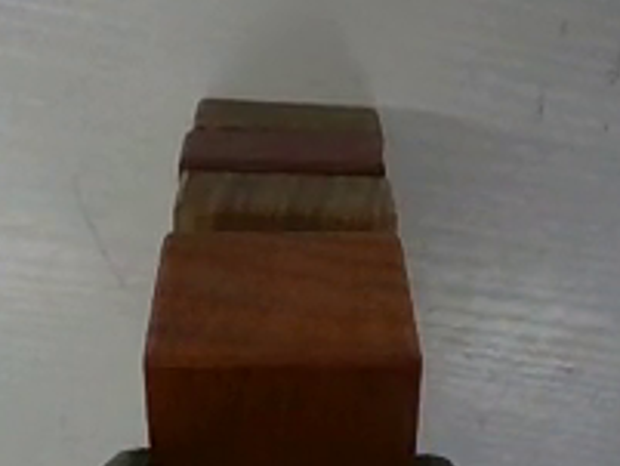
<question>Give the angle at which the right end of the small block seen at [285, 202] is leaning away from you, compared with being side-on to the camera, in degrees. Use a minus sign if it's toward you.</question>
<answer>0</answer>
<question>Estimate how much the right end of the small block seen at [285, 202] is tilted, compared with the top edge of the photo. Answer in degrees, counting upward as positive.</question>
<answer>0</answer>
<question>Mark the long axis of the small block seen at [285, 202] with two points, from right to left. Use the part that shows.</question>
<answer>[396, 203] and [173, 201]</answer>
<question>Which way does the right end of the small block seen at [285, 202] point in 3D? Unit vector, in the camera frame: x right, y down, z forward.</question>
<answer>(1.00, 0.00, 0.03)</answer>
